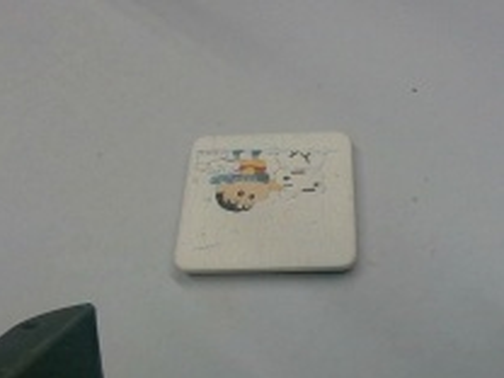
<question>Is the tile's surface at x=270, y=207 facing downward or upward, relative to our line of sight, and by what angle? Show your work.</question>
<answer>Normal (right, down, forward): x=-0.12, y=-0.63, z=-0.77
Result: 37° upward.</answer>
